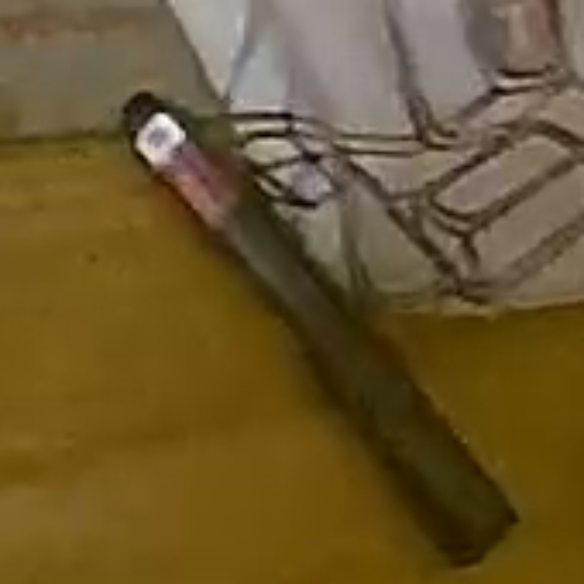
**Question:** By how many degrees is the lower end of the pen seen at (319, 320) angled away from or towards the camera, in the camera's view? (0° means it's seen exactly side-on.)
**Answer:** 24 degrees towards the camera

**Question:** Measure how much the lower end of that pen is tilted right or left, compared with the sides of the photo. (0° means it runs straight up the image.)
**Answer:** 37 degrees right

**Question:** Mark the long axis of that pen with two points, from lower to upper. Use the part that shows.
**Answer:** (489, 555) and (135, 94)

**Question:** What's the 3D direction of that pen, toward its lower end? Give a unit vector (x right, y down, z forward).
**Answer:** [0.59, 0.69, -0.42]

